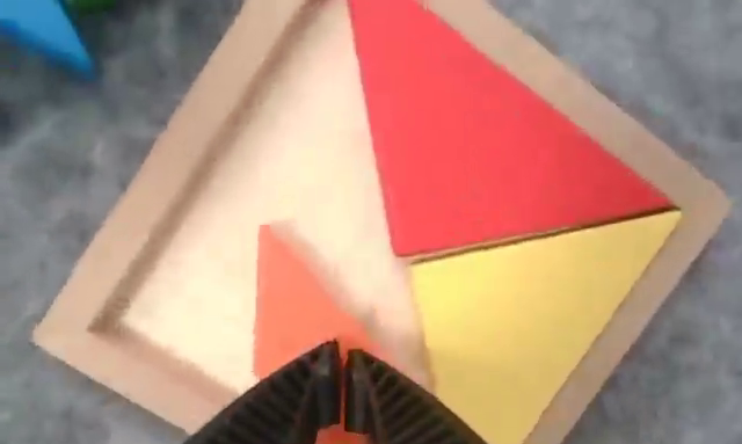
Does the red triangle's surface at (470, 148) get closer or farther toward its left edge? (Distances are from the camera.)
closer

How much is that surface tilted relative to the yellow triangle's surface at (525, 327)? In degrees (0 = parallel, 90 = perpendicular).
2°

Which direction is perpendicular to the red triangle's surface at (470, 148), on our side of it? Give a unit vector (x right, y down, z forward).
(0.11, 0.00, -0.99)

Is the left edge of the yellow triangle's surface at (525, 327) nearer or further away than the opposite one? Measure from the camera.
nearer

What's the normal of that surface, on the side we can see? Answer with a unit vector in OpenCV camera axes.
(0.09, 0.04, -0.99)

